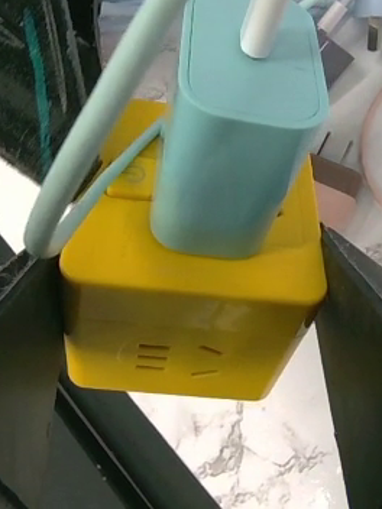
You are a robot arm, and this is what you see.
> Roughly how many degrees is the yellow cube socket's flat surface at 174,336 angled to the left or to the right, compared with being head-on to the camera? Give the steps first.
Normal (right, down, forward): x=-0.02, y=0.80, z=-0.59
Result: To the left by 4 degrees
